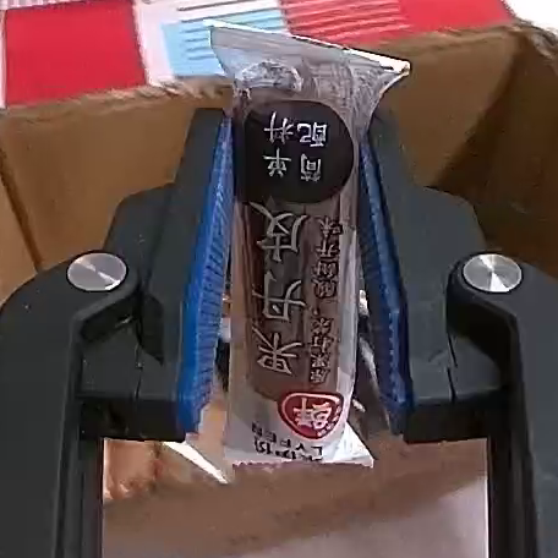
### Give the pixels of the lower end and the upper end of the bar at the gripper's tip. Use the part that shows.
column 280, row 465 and column 311, row 32

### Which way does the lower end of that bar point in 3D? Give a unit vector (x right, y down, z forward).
(-0.07, 0.97, 0.24)

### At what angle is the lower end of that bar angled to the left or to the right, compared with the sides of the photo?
4° to the left

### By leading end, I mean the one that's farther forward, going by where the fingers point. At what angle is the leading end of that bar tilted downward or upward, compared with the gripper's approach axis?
63° upward

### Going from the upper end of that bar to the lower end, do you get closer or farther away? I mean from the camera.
farther away

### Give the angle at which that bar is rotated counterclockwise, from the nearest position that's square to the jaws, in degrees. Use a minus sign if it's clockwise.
-4

